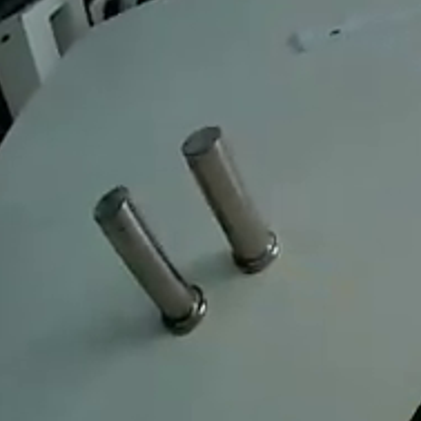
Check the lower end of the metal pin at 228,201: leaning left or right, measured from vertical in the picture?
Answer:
Right.
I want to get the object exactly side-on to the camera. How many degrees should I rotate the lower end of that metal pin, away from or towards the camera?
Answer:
Turn it towards the camera by 33 deg.
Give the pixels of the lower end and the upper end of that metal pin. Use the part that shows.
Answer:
266,267 and 196,132
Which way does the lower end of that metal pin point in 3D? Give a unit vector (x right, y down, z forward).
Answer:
[0.44, 0.73, 0.53]
